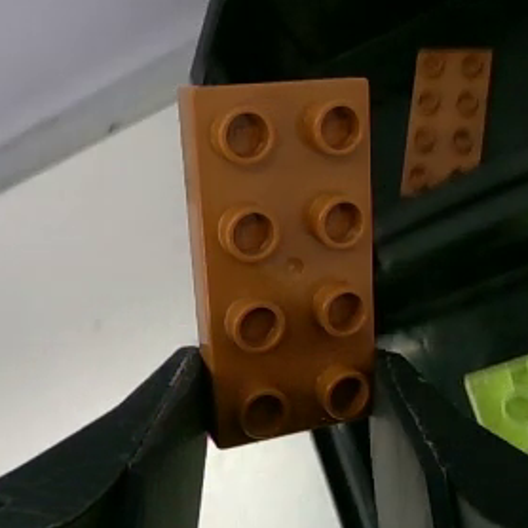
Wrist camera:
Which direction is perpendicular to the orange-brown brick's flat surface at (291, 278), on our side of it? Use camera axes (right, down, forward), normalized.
[0.21, 0.10, -0.97]
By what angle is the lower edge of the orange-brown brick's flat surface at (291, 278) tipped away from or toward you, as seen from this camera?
away from me by 7°
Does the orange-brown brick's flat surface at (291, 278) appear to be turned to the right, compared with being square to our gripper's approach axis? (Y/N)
Y
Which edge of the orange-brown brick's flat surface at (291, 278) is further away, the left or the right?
the right edge
